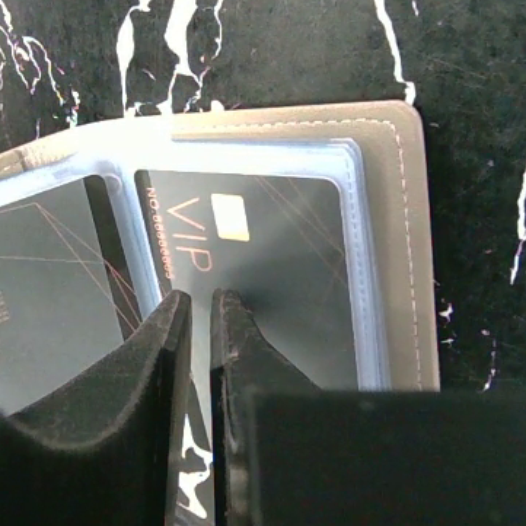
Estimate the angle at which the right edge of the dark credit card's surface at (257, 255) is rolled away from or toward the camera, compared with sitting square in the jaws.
27 degrees toward
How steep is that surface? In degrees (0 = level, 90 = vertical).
2 degrees
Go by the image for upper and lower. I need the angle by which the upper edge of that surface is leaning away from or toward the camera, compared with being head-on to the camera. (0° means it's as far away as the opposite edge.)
31 degrees toward
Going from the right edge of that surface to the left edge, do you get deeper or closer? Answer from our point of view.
deeper
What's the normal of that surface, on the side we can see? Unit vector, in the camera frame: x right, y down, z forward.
[-0.41, 0.47, -0.78]
